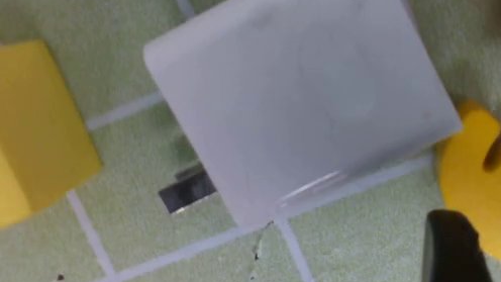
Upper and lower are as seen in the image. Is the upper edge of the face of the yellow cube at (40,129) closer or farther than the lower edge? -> farther
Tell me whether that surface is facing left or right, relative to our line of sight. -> right
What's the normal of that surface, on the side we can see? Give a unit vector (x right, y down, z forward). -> (0.91, -0.32, -0.27)
